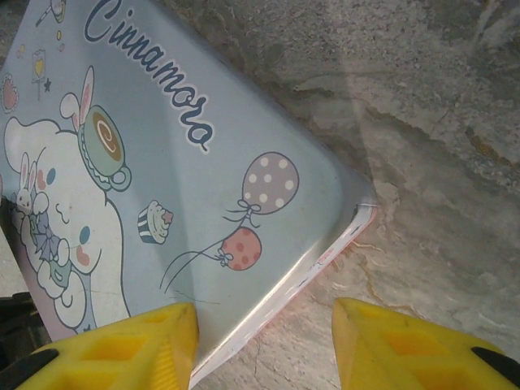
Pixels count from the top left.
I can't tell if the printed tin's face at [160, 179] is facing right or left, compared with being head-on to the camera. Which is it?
Left.

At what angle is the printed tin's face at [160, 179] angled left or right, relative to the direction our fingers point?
31 degrees left.

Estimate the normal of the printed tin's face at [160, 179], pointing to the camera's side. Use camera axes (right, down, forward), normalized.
x=-0.47, y=-0.06, z=-0.88

